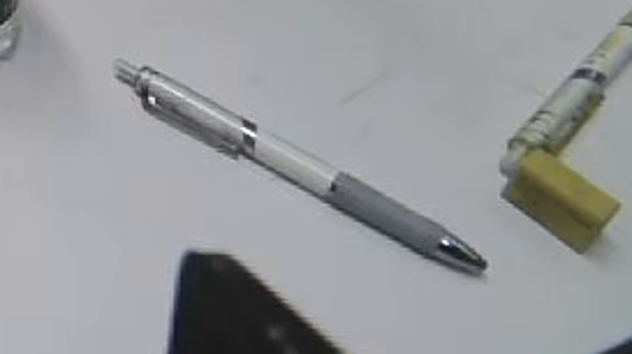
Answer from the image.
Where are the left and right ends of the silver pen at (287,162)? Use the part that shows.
(112,68) and (486,267)
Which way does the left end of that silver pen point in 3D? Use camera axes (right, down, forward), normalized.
[-0.87, -0.48, 0.13]
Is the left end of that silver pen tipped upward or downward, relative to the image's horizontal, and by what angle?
up by 28°
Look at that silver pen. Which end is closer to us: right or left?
right
